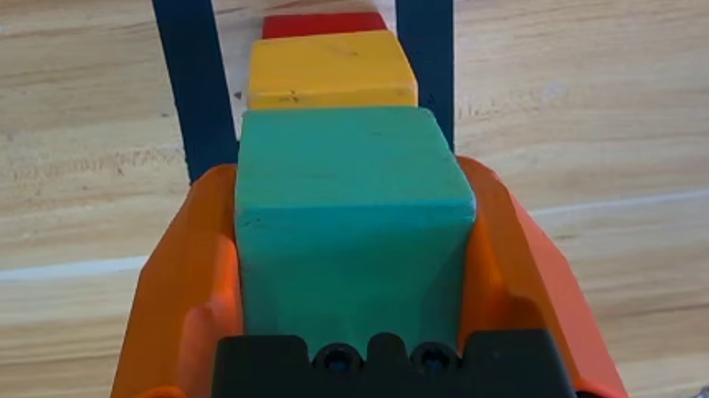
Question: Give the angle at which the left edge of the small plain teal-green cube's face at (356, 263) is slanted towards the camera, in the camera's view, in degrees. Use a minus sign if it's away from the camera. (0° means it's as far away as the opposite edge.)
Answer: 6

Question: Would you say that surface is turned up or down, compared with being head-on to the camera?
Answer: down

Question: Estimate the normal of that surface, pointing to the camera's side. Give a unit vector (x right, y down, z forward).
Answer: [0.09, 0.52, -0.85]

